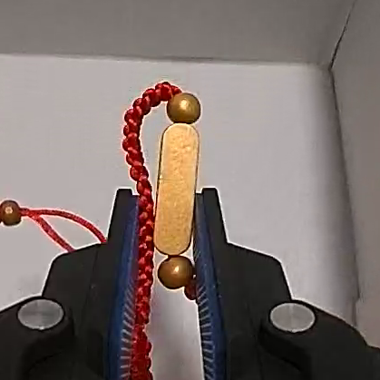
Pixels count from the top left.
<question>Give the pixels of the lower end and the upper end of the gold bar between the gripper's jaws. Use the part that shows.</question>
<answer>171,255 and 181,123</answer>
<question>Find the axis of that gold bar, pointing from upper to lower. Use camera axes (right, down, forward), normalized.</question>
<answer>x=-0.07, y=0.99, z=-0.14</answer>
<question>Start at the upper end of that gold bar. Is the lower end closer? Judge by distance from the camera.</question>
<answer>Yes</answer>
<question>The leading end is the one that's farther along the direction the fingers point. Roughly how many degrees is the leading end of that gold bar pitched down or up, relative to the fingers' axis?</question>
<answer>Up by 55 degrees</answer>
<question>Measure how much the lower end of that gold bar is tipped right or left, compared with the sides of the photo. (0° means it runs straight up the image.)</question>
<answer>Left by 4 degrees</answer>
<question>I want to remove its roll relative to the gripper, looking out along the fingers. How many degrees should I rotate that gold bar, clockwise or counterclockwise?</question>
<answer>Turn it counterclockwise by 5 degrees</answer>
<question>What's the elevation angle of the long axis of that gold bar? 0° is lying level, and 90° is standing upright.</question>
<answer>17 degrees</answer>
